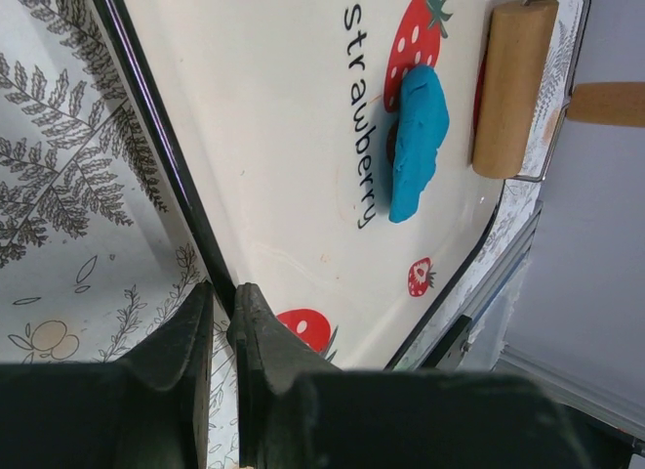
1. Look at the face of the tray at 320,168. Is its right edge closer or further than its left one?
Further.
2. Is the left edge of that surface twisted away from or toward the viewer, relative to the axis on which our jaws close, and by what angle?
41° toward.
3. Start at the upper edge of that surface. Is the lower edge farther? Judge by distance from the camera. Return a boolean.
True
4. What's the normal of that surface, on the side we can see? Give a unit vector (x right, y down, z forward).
x=0.79, y=0.32, z=-0.53
